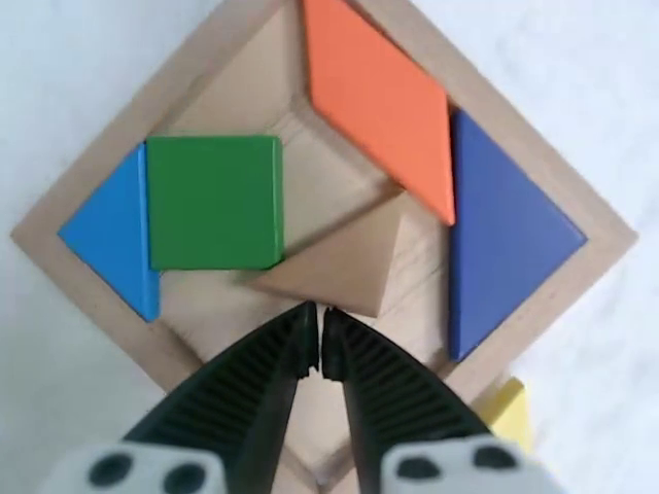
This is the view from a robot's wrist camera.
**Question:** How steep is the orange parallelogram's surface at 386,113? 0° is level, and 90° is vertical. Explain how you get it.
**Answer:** Normal (right, down, forward): (-0.03, 0.07, -1.00)
Up: (-0.05, 0.09, -0.99)
Result: 2°

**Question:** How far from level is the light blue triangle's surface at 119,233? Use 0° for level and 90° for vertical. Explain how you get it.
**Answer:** Normal (right, down, forward): (-0.06, 0.09, -0.99)
Up: (-0.05, 0.09, -0.99)
Result: 0°

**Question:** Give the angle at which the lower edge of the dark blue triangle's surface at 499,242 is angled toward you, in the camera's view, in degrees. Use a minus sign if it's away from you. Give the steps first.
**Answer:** Normal (right, down, forward): (-0.01, 0.06, -1.00)
Result: -3

